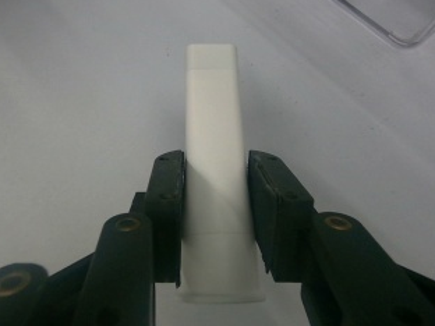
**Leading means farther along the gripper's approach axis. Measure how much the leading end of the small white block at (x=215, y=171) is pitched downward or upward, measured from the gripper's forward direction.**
58° upward

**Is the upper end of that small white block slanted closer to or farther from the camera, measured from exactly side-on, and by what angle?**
14° farther from the camera

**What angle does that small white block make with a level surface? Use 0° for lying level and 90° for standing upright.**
0°

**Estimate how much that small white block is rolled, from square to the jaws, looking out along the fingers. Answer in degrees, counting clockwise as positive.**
-1

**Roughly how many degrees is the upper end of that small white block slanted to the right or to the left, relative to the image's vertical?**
2° to the left

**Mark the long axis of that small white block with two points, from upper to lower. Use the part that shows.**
(x=210, y=43) and (x=220, y=303)

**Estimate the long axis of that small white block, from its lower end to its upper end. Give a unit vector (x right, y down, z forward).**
x=-0.04, y=-0.97, z=0.23

